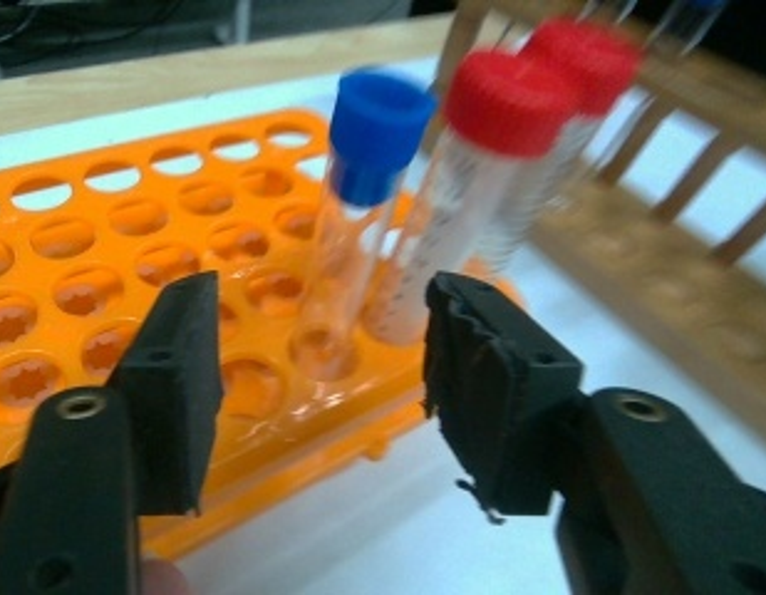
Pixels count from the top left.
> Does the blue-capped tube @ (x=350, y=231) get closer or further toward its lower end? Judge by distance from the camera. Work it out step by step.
Ends: lower (x=314, y=378); upper (x=389, y=72)
Axis, upper to lower (right, down, forward): [-0.22, 0.62, 0.75]
Result: further
